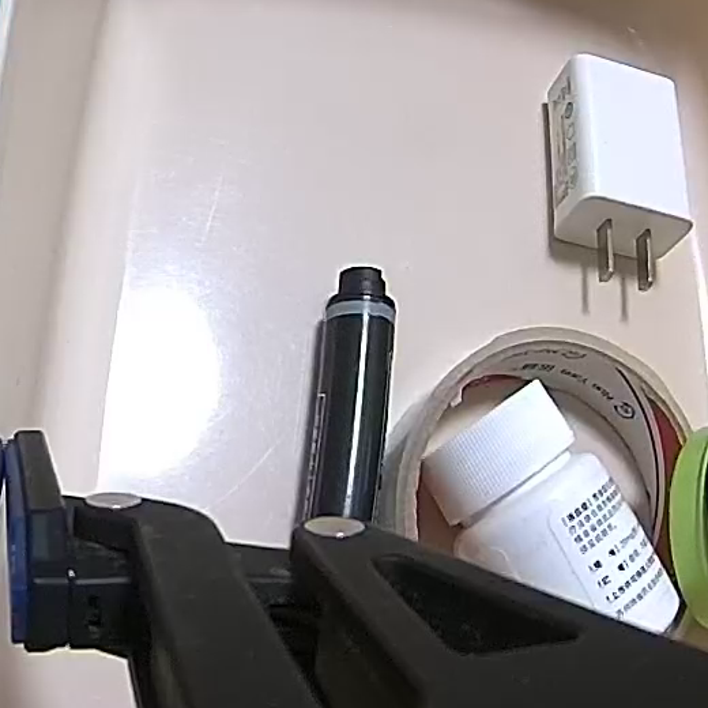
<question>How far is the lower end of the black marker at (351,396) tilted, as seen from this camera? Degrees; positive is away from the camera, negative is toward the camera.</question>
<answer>-17</answer>
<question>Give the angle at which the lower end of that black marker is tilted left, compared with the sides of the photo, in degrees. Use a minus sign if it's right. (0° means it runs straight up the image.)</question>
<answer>7</answer>
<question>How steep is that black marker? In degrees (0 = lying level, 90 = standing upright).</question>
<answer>4°.</answer>
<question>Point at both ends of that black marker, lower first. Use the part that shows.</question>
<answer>(333,526) and (365,265)</answer>
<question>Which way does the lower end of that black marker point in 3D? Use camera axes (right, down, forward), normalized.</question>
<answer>[-0.10, 0.94, -0.33]</answer>
